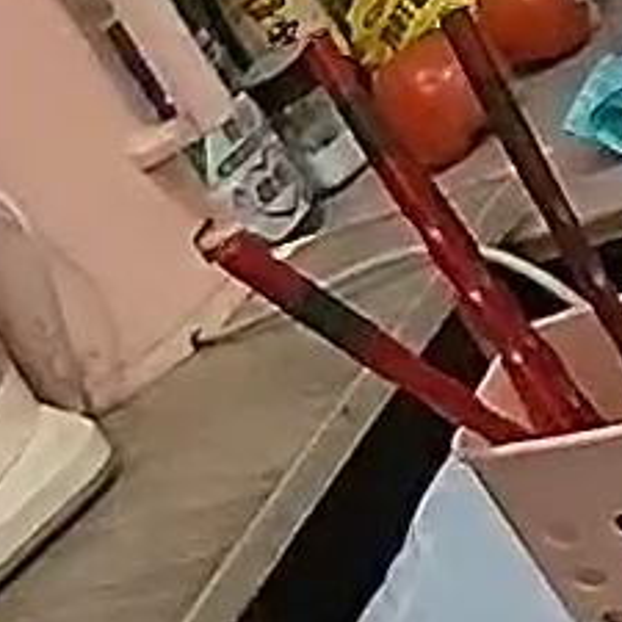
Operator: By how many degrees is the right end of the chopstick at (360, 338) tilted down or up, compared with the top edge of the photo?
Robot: Down by 34 degrees.
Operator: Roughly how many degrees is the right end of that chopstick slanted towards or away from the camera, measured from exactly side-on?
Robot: Away by 24 degrees.
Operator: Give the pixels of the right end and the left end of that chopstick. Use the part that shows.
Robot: (520, 444) and (202, 229)
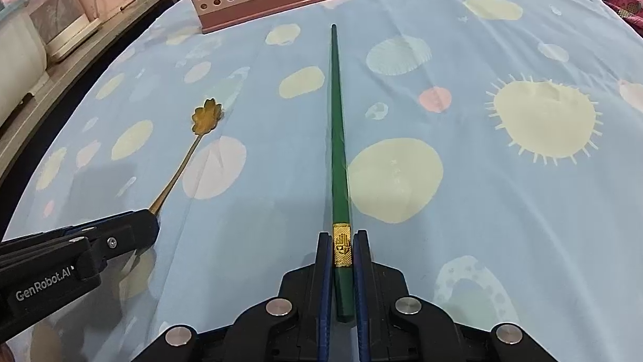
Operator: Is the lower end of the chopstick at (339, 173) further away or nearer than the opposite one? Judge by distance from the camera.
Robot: Nearer.
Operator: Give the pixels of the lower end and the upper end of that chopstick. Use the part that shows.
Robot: (345, 322) and (334, 24)
